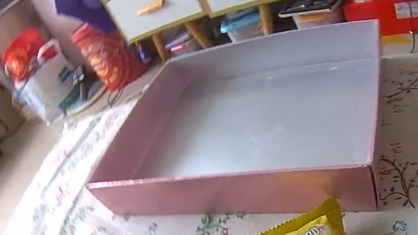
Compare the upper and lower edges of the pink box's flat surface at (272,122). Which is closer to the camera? Lower
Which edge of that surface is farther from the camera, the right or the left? Left
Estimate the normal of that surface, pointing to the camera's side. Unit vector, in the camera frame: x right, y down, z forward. [-0.44, -0.73, -0.52]
